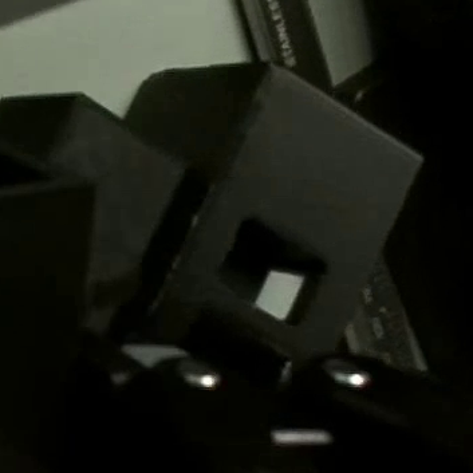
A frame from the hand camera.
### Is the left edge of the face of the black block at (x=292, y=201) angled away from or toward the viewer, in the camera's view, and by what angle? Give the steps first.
Normal (right, down, forward): [0.60, 0.13, -0.79]
Result: 40 degrees toward

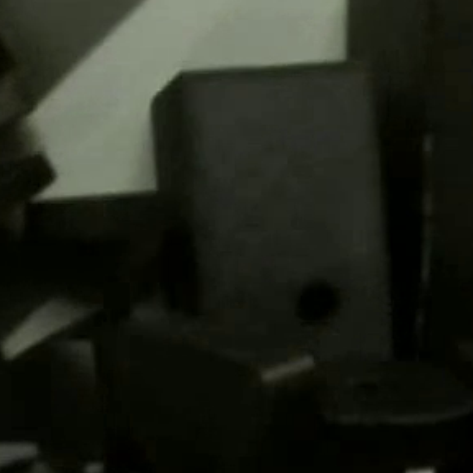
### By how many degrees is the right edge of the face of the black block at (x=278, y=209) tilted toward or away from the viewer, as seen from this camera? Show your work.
Normal (right, down, forward): [0.17, 0.03, -0.98]
Result: 12 degrees away

